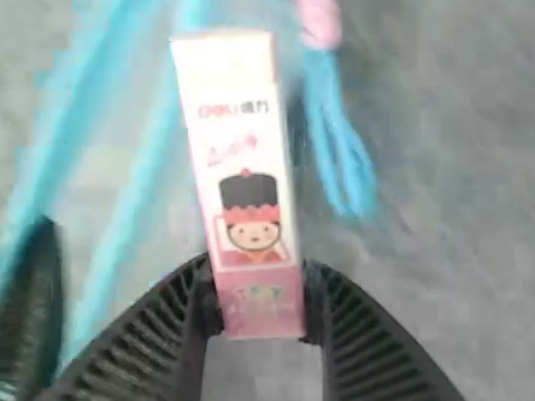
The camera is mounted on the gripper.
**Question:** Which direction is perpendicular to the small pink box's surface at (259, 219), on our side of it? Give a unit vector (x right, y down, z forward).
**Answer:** (-0.14, 0.30, -0.94)

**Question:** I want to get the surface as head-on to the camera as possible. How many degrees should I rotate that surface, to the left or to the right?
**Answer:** Turn it 9° to the right.

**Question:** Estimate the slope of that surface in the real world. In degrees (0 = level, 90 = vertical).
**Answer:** 18°.

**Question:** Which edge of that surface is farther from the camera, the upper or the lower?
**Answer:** The lower edge.

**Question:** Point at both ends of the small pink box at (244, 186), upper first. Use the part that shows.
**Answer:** (220, 29) and (267, 343)

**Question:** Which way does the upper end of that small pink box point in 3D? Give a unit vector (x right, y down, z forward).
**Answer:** (-0.13, -0.94, -0.31)

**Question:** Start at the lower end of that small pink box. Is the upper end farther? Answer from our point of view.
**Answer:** No.

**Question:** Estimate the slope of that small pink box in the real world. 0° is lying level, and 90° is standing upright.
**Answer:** 20°.

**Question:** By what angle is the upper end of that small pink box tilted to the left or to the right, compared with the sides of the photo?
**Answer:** 9° to the left.

